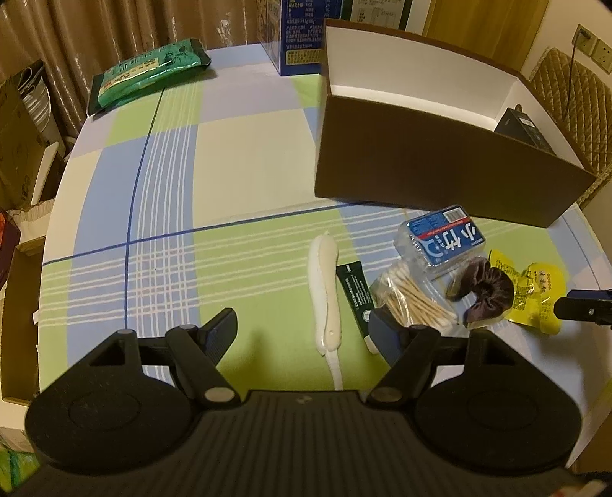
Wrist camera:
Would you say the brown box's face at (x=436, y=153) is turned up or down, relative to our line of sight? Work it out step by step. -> Normal (right, down, forward): (-0.06, 0.88, -0.47)
Result: down
